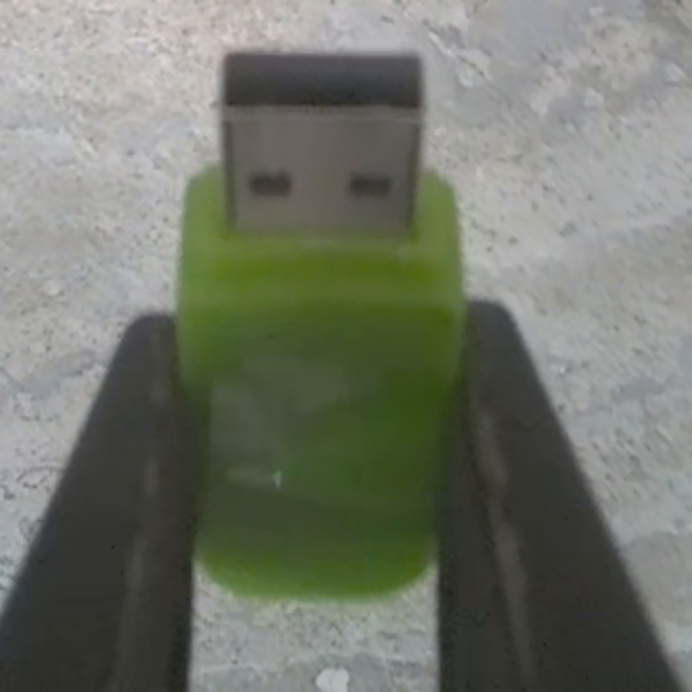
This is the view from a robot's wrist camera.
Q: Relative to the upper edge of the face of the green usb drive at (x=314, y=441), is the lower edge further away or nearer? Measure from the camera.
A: Further away
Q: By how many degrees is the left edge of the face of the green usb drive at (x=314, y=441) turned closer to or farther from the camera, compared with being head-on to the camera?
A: 1 degree closer to the camera
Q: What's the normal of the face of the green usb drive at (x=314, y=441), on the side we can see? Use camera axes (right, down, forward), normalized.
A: (0.04, 0.70, -0.72)
